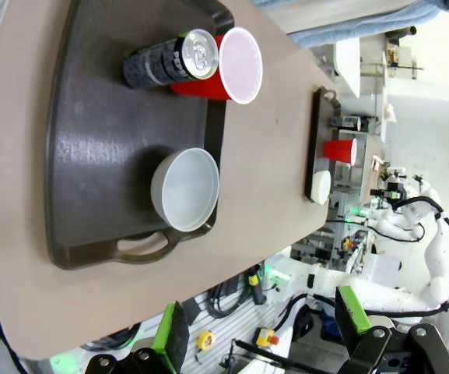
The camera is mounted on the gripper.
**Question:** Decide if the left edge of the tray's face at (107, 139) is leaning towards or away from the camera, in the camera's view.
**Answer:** Towards

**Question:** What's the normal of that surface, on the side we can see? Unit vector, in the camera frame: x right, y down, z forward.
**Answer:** [0.81, 0.14, -0.57]

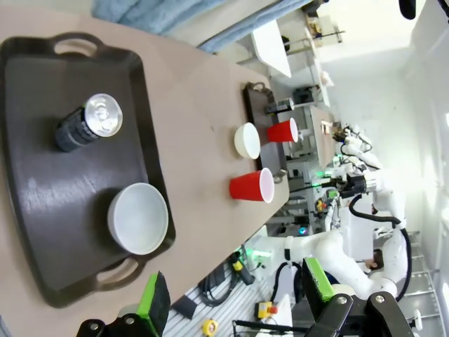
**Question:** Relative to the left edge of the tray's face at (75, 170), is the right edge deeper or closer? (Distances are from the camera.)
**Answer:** Deeper

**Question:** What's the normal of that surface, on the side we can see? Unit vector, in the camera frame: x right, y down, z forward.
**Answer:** [0.85, -0.12, -0.51]

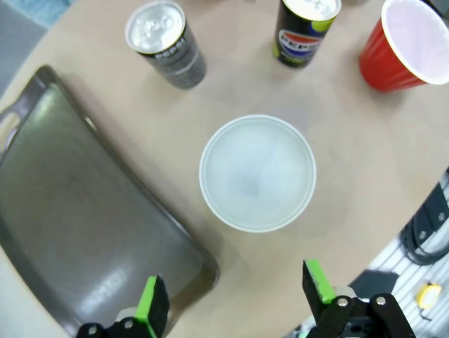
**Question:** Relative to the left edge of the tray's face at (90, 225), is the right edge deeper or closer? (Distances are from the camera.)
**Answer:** Closer

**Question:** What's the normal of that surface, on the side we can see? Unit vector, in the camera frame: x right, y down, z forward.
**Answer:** [-0.07, 0.01, -1.00]

